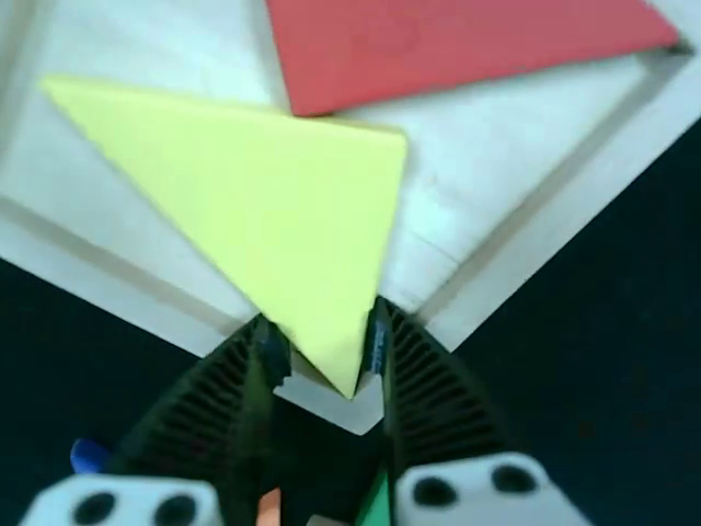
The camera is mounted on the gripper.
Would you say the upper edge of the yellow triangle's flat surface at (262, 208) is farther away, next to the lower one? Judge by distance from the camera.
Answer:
No.
